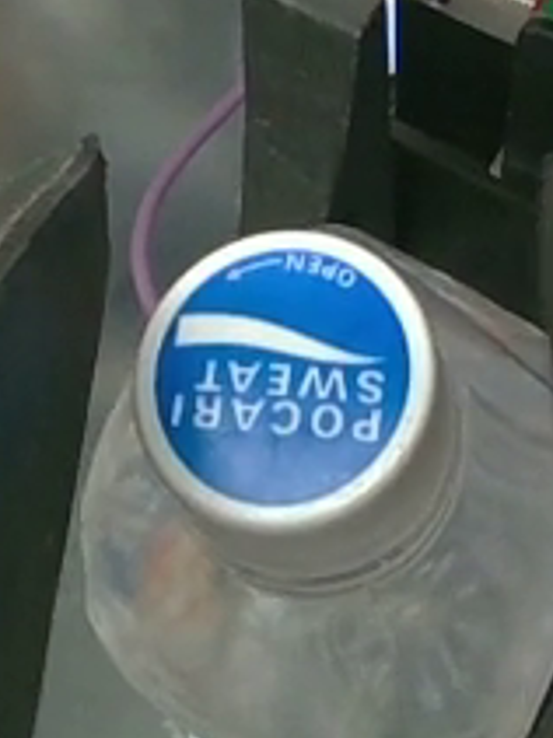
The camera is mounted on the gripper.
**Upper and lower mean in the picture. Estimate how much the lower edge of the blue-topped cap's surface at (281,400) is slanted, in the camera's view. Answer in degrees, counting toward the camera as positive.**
6

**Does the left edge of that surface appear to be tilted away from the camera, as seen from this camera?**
yes

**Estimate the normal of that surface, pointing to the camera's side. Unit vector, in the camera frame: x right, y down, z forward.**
(-0.19, -0.13, -0.97)

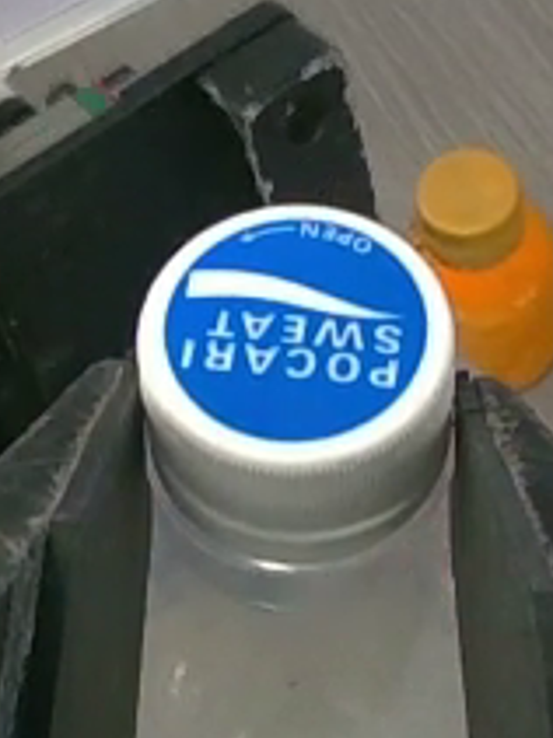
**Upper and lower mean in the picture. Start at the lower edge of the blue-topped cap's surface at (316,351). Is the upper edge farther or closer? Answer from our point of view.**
farther

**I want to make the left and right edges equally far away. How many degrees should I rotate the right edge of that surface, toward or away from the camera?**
turn it 2 deg away from the camera

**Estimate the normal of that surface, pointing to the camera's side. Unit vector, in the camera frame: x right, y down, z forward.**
(-0.06, -0.46, -0.89)

